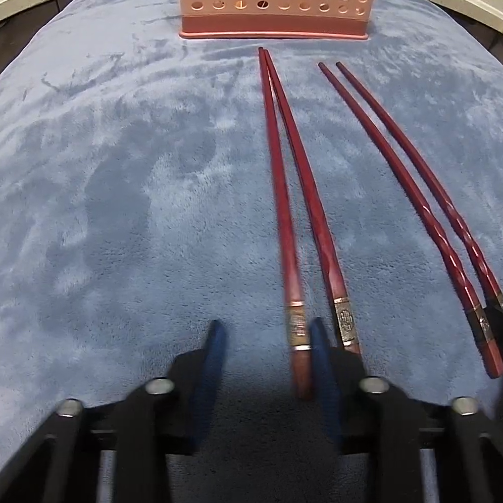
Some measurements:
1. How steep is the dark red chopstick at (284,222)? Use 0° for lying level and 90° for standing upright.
0°
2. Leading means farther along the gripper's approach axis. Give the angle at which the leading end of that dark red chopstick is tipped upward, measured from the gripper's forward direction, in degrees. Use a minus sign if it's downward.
48
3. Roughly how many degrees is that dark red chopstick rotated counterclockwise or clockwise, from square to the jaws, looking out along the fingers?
CCW by 6°
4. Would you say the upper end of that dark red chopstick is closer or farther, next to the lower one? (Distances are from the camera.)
farther
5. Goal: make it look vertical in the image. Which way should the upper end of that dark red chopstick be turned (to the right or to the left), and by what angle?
turn it right by 7°
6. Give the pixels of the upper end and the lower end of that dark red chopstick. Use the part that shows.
(259,47) and (304,398)
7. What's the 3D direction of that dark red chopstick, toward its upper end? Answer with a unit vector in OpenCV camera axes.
[-0.06, -0.90, 0.43]
